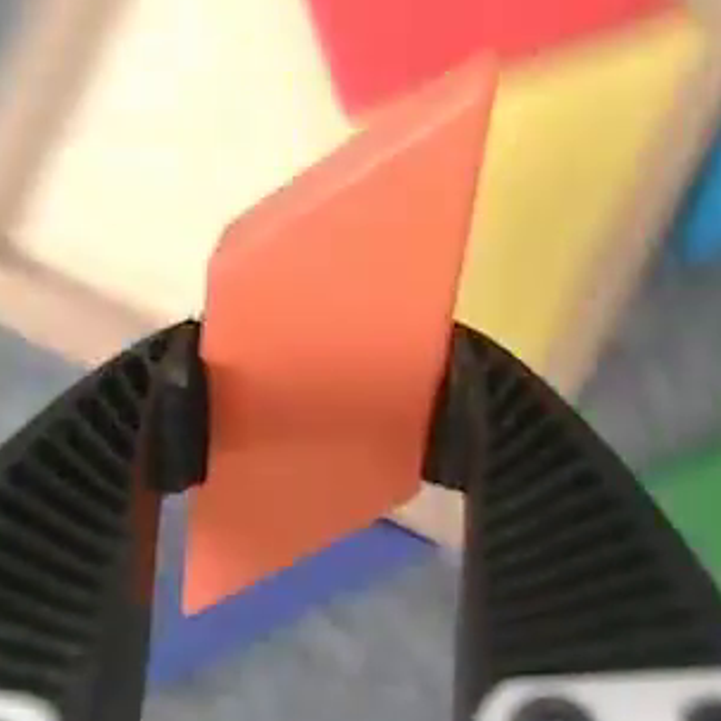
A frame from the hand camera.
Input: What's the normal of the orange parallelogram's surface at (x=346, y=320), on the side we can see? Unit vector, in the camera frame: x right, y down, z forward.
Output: (0.07, 0.52, -0.85)
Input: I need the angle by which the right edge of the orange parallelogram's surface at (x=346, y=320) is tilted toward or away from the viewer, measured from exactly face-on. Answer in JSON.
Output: {"direction": "away", "degrees": 4}
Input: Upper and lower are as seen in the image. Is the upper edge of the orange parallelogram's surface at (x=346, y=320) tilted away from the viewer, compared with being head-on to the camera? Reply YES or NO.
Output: NO
